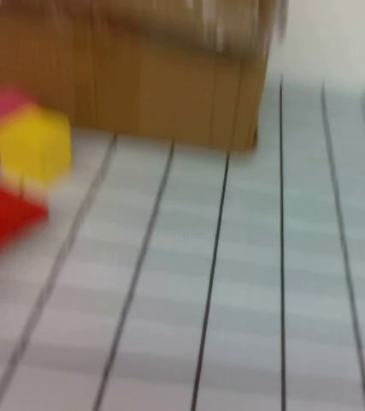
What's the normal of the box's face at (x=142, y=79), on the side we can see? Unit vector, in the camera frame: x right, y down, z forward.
[-0.09, 0.63, -0.77]
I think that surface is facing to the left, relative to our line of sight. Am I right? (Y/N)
Y
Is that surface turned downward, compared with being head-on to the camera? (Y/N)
Y
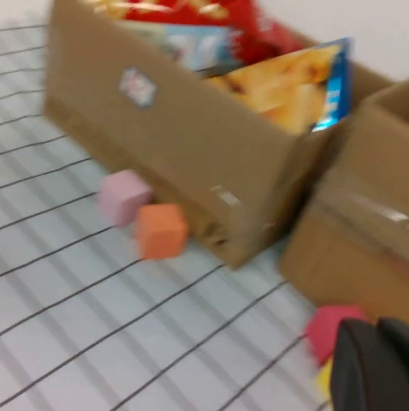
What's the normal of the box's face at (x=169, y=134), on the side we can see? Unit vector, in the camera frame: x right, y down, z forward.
[-0.62, 0.35, -0.71]
